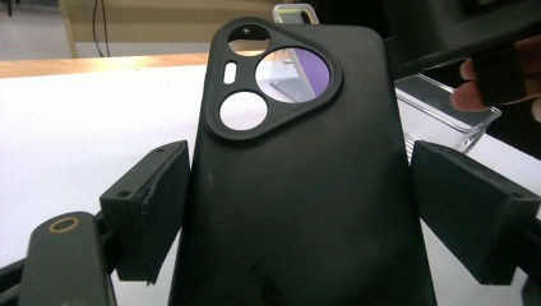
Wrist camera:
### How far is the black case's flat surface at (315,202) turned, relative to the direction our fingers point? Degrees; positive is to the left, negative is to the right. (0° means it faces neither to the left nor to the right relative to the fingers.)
2

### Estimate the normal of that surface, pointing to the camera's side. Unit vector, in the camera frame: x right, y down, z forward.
(-0.02, -0.30, -0.95)

